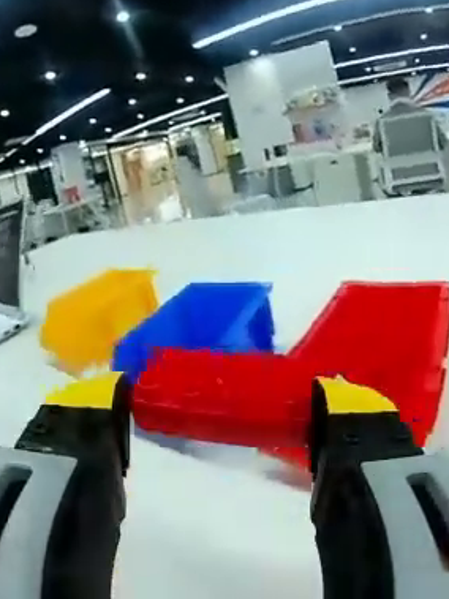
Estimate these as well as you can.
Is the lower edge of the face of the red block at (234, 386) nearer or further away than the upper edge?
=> Nearer
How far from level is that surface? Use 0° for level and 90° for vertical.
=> 10 degrees
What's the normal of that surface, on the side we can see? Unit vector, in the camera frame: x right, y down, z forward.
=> x=-0.07, y=-0.87, z=-0.50
